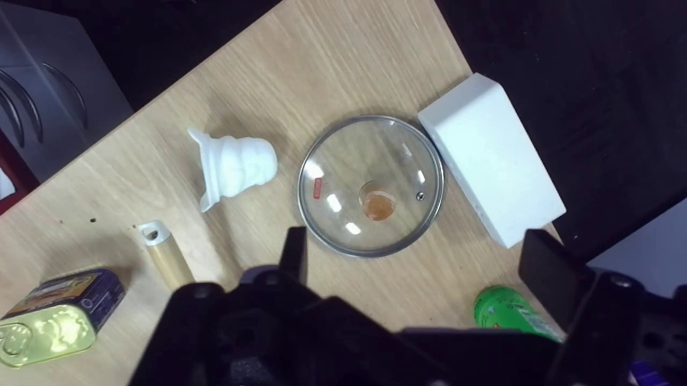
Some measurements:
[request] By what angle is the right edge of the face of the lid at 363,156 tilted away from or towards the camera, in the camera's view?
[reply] 8 degrees away
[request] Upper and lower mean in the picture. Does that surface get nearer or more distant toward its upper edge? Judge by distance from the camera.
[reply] nearer
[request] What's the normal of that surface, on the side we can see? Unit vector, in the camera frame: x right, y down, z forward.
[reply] [0.08, 0.30, -0.95]
